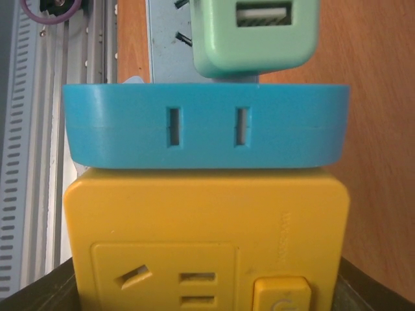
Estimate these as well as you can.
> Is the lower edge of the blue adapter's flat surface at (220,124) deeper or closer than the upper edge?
deeper
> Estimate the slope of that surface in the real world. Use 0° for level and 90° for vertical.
32 degrees
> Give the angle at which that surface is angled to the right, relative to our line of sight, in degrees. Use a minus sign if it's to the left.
5
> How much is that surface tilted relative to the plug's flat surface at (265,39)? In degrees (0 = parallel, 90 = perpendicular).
5 degrees
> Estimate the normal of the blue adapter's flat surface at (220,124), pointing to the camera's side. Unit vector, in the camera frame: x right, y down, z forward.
[0.04, 0.29, -0.96]
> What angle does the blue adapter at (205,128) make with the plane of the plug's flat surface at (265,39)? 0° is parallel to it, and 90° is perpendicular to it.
4 degrees
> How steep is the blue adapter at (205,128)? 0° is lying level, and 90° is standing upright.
16 degrees
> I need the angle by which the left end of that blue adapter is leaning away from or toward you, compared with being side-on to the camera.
2 degrees toward me
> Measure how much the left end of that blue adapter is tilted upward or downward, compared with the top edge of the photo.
2 degrees upward
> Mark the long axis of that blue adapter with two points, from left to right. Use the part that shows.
(63,124) and (346,132)
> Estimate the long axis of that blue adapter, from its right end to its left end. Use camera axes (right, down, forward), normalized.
[-1.00, -0.02, -0.04]
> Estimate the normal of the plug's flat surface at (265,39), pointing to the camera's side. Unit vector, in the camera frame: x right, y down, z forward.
[0.11, 0.22, -0.97]
